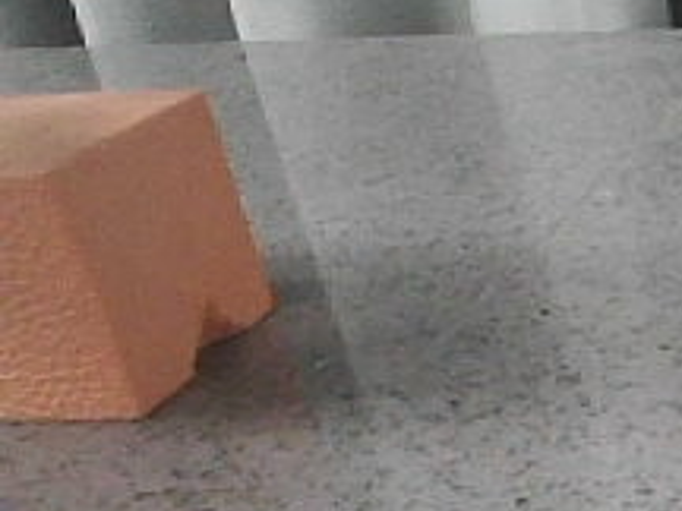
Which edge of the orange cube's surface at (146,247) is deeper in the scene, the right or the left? The right edge
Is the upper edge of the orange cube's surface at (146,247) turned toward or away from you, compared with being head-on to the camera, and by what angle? Away from me by 4°
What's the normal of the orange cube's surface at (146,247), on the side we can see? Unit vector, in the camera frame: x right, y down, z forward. x=0.87, y=-0.04, z=-0.49
